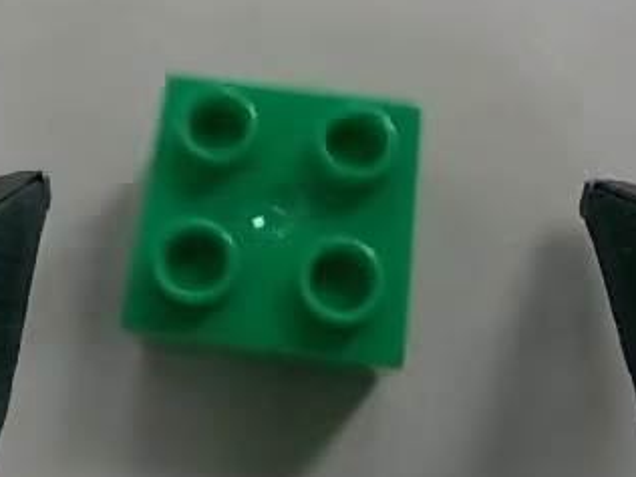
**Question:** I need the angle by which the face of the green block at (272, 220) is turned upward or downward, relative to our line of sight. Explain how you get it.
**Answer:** Normal (right, down, forward): x=0.05, y=-0.21, z=-0.98
Result: 14 deg upward

